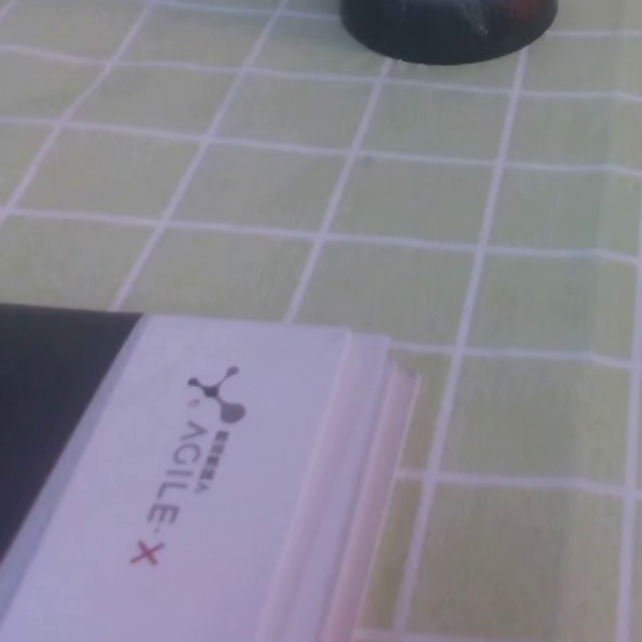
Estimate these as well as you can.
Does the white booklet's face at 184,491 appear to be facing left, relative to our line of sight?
yes
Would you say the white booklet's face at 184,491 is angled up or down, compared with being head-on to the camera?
up
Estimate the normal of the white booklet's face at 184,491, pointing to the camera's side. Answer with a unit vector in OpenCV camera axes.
[-0.14, -0.68, -0.72]
